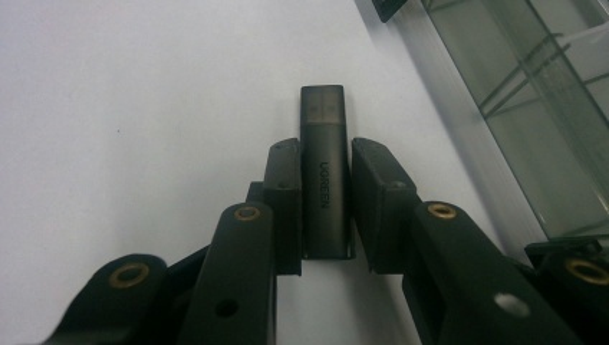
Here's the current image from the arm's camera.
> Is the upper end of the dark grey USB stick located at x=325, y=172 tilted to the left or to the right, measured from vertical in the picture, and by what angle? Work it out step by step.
Ends: upper x=324, y=86; lower x=326, y=259
Result: 1 degree to the left
